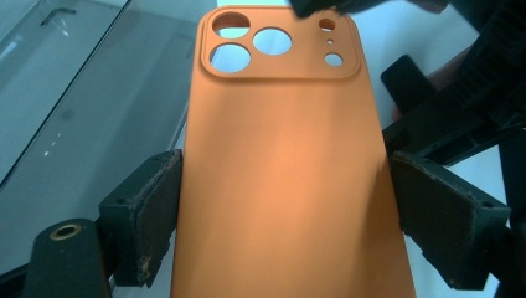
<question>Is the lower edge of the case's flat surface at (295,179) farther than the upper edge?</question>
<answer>No.</answer>
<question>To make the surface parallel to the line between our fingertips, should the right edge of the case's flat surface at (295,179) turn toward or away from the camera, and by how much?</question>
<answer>Turn it toward the camera by 3°.</answer>
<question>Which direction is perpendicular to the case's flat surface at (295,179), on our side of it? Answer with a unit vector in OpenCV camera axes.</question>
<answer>[0.05, -0.34, -0.94]</answer>
